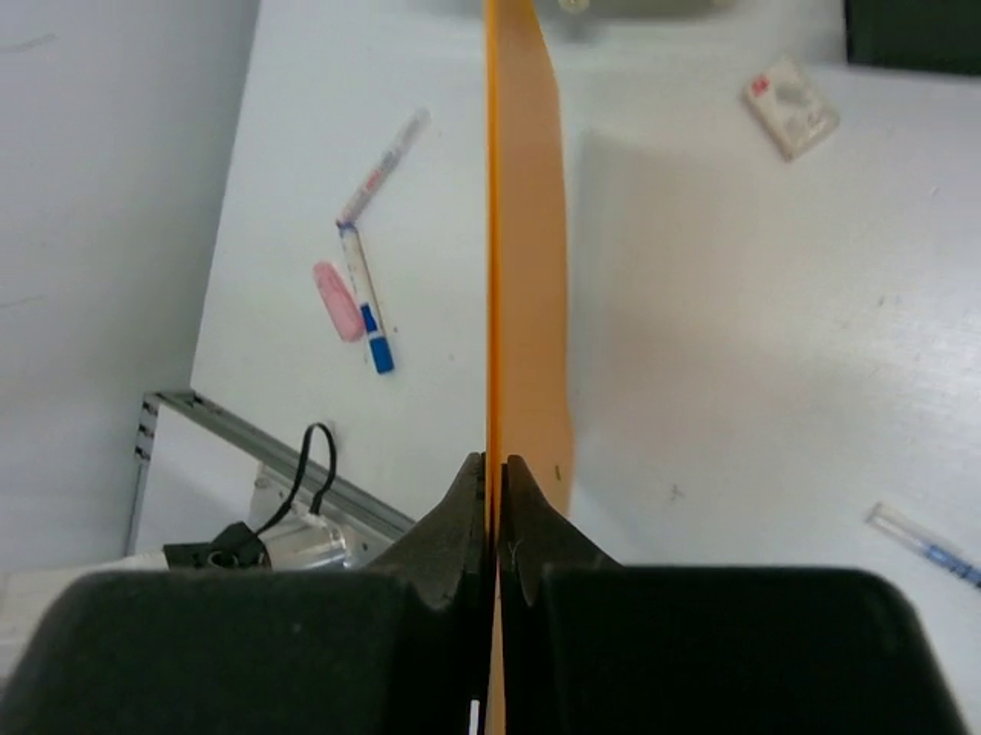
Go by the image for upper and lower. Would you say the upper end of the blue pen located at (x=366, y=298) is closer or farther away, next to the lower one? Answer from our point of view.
farther away
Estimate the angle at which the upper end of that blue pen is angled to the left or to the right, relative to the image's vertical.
to the left by 16°
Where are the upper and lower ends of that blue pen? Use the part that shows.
(x=344, y=221) and (x=387, y=372)
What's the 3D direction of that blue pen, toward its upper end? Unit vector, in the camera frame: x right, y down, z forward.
[-0.30, -0.93, 0.20]
